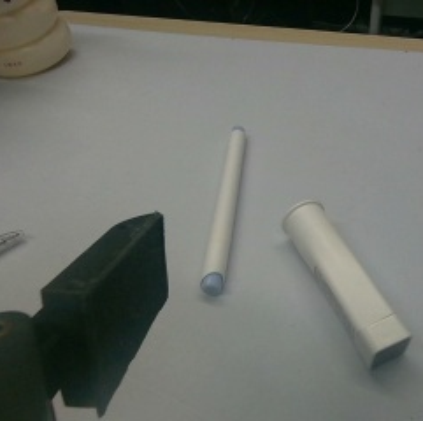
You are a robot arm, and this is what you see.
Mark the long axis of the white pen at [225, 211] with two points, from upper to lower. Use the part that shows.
[240, 127] and [211, 295]
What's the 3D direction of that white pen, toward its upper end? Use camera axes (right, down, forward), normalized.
x=0.15, y=-0.71, z=0.69
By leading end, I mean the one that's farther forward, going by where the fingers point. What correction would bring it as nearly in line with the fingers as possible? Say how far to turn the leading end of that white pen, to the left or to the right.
turn it to the left by 2°
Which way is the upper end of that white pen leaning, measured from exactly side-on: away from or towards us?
away from us
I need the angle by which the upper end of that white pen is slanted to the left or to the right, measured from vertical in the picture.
to the right by 10°
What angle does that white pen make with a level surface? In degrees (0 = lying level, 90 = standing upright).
0°
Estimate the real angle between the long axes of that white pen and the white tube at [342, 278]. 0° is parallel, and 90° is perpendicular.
24°
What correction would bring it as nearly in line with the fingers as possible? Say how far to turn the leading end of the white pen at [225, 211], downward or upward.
turn it downward by 28°
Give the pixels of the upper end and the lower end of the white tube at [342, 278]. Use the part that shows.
[294, 206] and [394, 358]
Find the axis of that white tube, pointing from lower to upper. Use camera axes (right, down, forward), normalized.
x=-0.27, y=-0.64, z=0.72
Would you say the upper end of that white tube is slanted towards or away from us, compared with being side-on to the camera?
away from us
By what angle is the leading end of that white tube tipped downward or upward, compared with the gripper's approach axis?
upward by 27°
